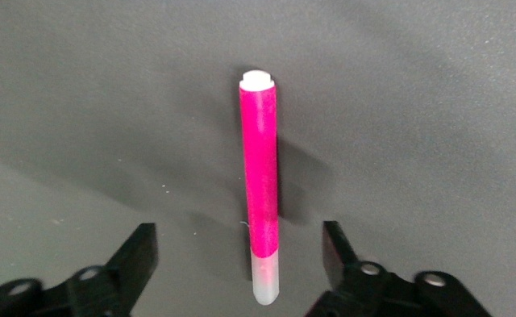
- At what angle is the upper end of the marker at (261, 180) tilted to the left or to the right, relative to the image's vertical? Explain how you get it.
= Ends: upper (256, 70); lower (266, 304)
Result: 2 degrees left
